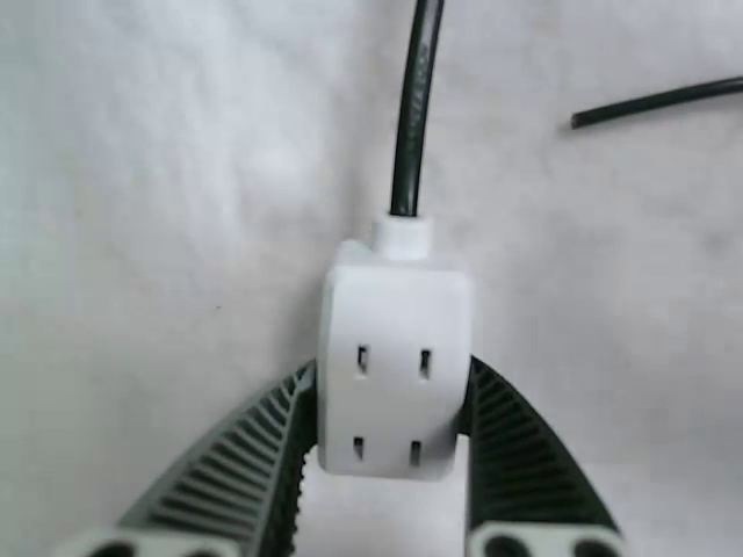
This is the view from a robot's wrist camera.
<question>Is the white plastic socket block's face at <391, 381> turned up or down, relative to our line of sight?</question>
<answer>down</answer>
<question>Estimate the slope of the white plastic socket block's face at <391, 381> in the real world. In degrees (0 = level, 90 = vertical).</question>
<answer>5°</answer>
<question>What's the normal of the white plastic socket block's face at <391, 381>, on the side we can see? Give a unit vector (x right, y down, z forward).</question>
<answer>[-0.03, 0.23, -0.97]</answer>
